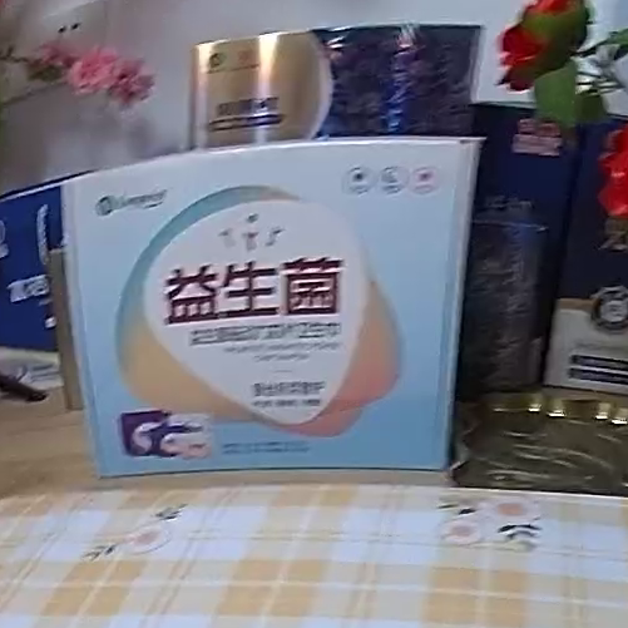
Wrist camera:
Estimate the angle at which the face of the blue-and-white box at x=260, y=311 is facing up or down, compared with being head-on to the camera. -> Down by 16°.
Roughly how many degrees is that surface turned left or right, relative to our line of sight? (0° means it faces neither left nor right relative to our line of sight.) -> Left by 17°.
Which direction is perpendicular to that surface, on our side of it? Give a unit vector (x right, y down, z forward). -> x=-0.22, y=0.27, z=-0.94
